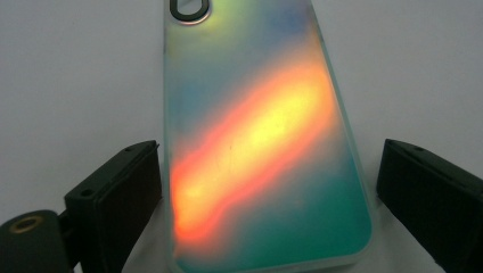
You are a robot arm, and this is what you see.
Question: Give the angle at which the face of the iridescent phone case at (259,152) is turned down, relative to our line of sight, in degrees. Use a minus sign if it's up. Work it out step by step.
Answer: Normal (right, down, forward): [-0.02, -0.32, -0.95]
Result: -15

